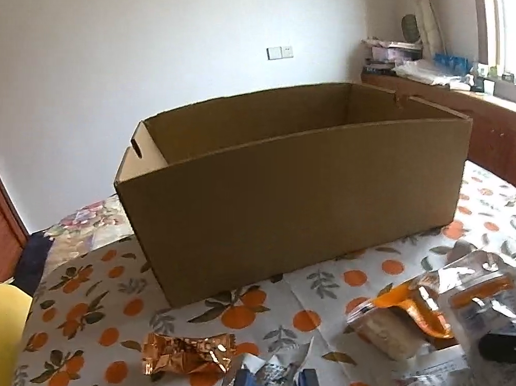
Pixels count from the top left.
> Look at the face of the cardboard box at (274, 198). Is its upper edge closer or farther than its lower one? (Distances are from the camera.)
closer
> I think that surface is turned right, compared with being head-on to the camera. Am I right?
yes
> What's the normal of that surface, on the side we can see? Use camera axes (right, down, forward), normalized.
(0.28, 0.44, -0.86)
